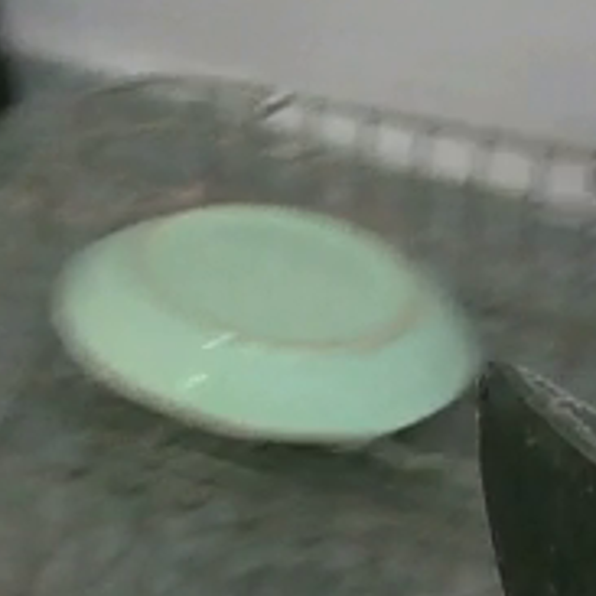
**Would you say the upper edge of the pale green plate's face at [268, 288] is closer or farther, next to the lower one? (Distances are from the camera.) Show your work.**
Normal (right, down, forward): [0.11, -0.81, -0.58]
Result: farther

